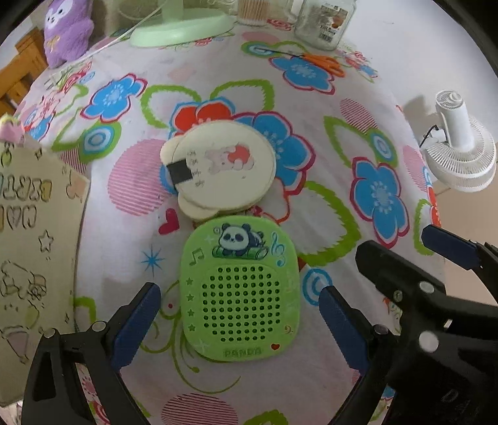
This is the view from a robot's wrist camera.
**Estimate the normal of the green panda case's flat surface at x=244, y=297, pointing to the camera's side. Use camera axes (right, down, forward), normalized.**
(0.11, -0.29, -0.95)

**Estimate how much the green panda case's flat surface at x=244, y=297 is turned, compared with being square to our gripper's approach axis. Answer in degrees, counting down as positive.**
-28

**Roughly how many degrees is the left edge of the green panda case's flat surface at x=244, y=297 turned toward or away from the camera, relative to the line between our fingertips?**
Toward the camera by 3°.

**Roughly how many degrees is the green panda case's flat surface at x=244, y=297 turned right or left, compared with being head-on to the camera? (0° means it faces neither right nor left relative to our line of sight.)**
Right by 5°.

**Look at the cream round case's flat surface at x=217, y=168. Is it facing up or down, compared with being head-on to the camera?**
Up.

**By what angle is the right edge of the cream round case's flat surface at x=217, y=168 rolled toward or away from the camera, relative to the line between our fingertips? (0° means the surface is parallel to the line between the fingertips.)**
Away from the camera by 4°.

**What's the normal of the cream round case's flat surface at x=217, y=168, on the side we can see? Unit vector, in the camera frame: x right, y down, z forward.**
(0.14, -0.29, -0.95)

